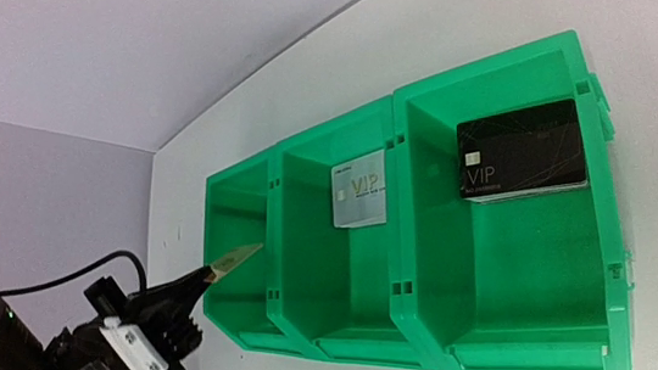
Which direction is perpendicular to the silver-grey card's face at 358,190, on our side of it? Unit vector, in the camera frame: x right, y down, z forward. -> x=-0.72, y=-0.15, z=-0.68
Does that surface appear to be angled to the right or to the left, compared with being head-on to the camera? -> Left
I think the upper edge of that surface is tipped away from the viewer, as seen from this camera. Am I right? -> Yes
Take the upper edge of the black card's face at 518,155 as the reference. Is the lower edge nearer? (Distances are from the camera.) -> Yes
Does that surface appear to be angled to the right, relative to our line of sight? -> No
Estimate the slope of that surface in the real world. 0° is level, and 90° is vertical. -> 1 degree
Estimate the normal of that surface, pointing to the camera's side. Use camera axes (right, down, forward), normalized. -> x=-0.71, y=-0.19, z=-0.68
